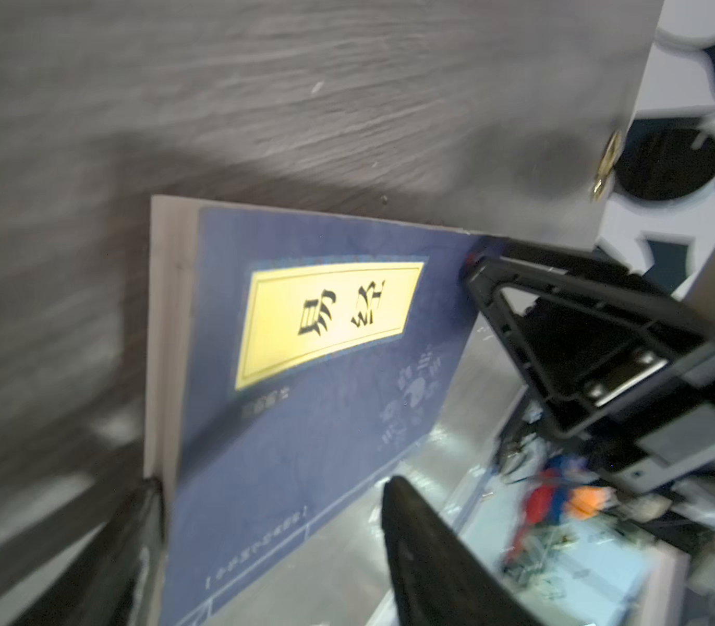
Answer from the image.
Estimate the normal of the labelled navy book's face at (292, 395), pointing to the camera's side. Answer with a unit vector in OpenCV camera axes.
[0.79, 0.33, -0.51]
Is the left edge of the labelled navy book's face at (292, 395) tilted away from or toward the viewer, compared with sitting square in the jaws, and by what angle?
toward by 40 degrees
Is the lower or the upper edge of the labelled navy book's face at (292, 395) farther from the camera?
lower
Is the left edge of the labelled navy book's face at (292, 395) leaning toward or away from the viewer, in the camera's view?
toward
